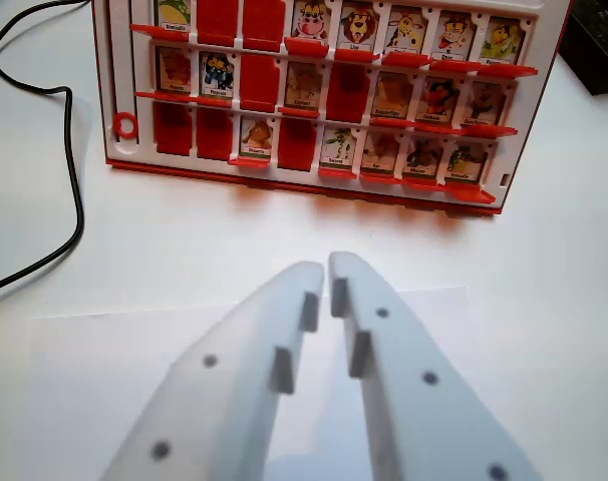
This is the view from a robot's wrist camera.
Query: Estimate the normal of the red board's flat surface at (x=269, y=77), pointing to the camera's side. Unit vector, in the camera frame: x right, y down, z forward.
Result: x=-0.04, y=0.41, z=-0.91
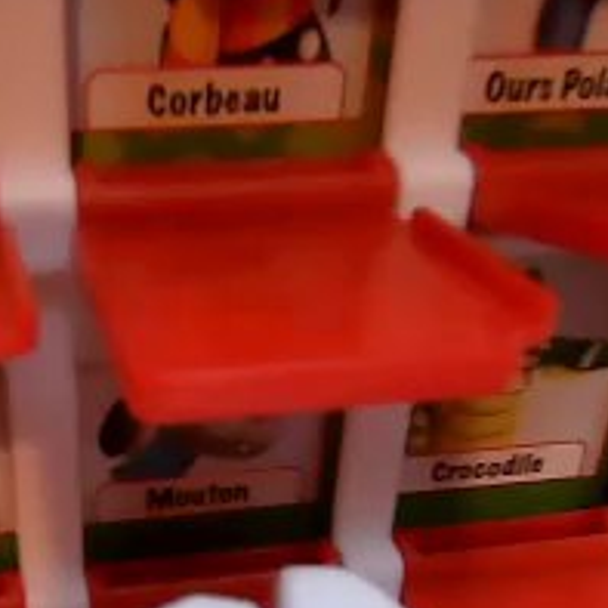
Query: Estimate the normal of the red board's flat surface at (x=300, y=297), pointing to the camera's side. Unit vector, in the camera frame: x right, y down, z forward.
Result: x=0.05, y=-0.95, z=-0.30
